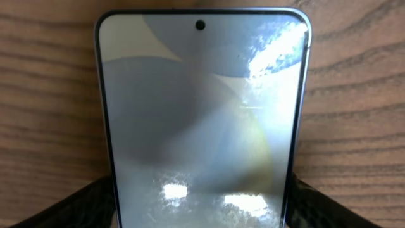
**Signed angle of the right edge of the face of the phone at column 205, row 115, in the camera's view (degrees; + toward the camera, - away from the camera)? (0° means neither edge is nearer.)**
0

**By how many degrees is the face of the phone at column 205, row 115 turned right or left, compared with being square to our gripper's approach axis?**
left by 1°

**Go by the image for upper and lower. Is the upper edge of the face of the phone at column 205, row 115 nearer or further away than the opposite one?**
nearer

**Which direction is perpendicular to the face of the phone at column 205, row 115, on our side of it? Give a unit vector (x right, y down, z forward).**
(-0.01, 0.27, -0.96)

